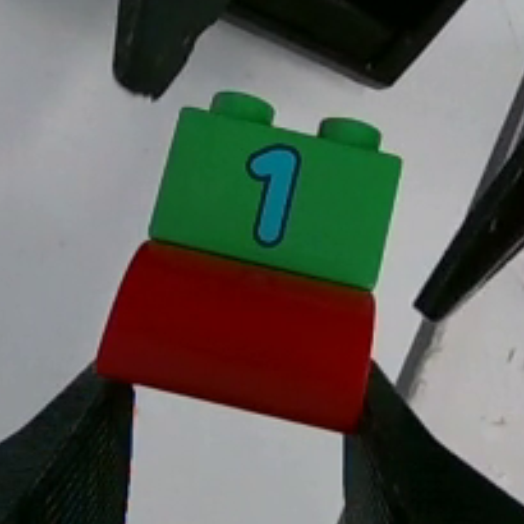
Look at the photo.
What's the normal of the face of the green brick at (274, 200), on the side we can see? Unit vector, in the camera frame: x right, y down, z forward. (0.04, -0.21, -0.98)
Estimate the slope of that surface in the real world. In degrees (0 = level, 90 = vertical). 34 degrees
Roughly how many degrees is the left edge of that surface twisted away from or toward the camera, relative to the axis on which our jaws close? 3 degrees toward
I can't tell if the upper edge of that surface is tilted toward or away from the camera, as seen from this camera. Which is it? away
